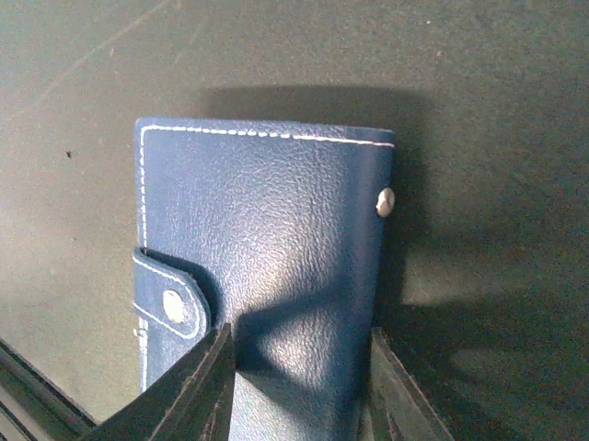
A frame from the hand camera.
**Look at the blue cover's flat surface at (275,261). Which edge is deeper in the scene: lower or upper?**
lower

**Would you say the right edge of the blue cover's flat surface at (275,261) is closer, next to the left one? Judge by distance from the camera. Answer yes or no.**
yes

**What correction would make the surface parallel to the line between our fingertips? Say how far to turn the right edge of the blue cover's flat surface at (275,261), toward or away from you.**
turn it away from me by 29 deg

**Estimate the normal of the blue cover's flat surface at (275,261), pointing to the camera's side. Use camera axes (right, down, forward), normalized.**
(-0.50, 0.13, -0.85)

